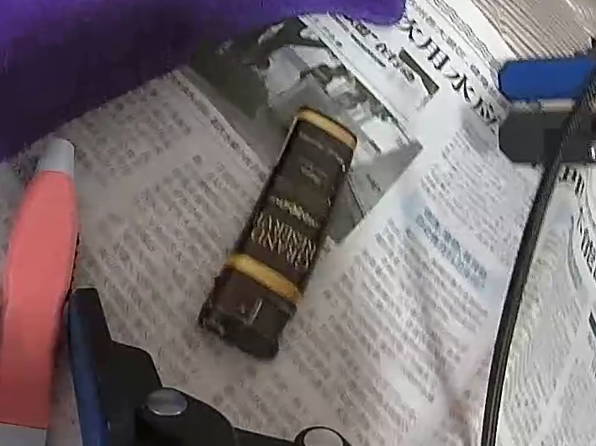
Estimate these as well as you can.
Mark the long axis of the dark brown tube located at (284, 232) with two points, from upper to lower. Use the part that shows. (331, 115) and (228, 345)
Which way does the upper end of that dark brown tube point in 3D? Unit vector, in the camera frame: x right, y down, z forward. (0.34, -0.77, 0.53)
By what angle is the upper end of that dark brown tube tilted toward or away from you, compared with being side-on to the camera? 33 deg away from me
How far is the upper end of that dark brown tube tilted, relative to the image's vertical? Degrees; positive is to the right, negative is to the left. 24
